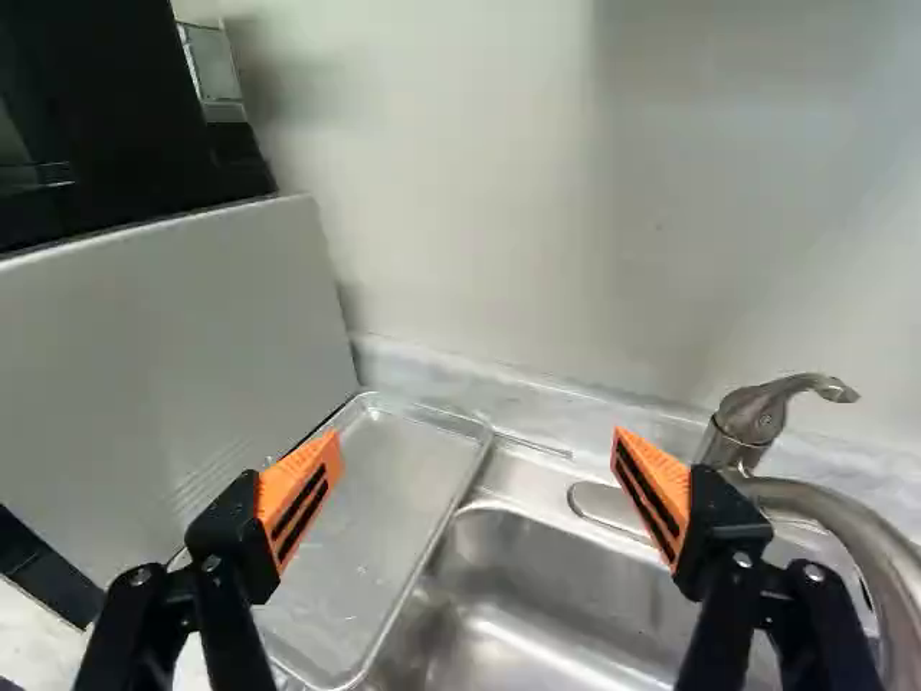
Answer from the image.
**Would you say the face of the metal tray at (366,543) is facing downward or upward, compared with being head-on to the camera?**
Upward.

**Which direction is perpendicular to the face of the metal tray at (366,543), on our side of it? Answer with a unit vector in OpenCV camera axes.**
[-0.03, -0.86, -0.50]

